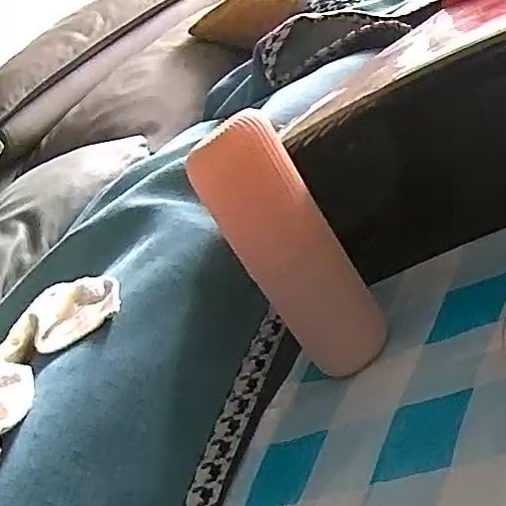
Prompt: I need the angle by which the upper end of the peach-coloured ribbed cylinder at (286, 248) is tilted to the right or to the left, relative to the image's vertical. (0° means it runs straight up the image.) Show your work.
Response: Ends: upper (216, 128); lower (365, 365)
Result: 32° left.

